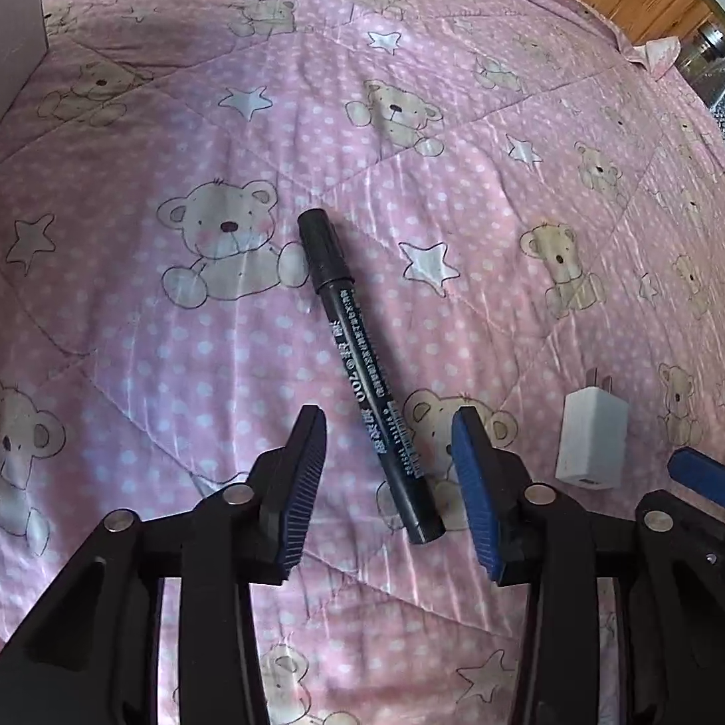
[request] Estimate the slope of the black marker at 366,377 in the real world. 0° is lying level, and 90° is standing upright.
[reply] 1°
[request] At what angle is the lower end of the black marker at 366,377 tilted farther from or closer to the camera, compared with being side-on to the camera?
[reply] 7° closer to the camera
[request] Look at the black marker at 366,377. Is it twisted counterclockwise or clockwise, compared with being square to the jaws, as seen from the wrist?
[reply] counterclockwise
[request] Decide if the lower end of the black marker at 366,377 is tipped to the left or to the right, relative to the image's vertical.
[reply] to the right
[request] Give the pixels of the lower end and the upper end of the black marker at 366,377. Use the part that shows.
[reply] 429,542 and 309,209
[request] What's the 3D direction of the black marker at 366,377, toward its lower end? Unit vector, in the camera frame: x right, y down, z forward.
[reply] x=0.33, y=0.93, z=-0.14
